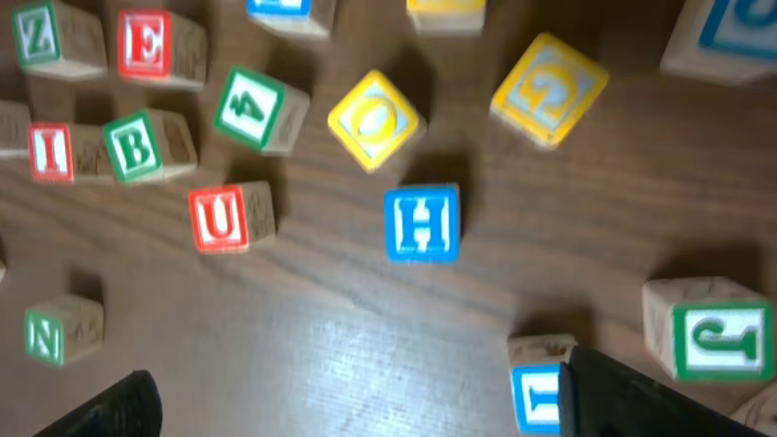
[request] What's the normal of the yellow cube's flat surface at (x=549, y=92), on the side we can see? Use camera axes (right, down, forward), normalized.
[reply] [-0.20, 0.13, -0.97]
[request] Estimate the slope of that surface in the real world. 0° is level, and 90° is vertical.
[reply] 0 degrees
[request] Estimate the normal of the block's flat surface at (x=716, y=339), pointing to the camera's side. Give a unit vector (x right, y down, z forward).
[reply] [-0.20, 0.12, -0.97]
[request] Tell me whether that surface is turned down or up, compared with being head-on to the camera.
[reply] down
